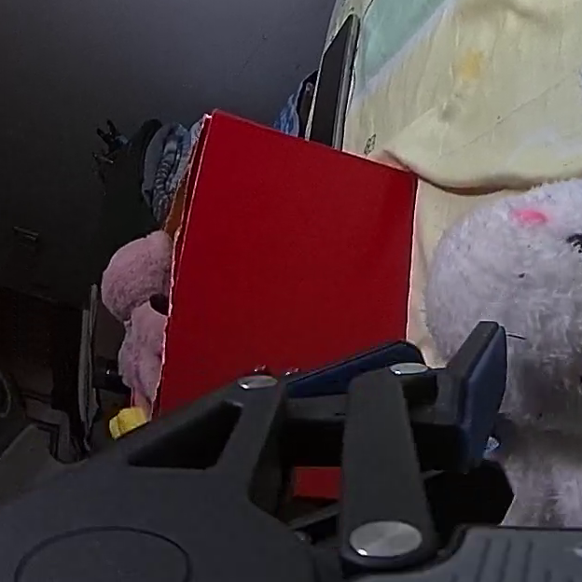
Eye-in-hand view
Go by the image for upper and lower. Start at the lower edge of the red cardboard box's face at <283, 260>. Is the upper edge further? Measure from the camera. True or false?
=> true
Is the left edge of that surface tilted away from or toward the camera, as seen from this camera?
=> toward the camera
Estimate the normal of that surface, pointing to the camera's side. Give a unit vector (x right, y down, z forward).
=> [0.30, -0.23, -0.93]
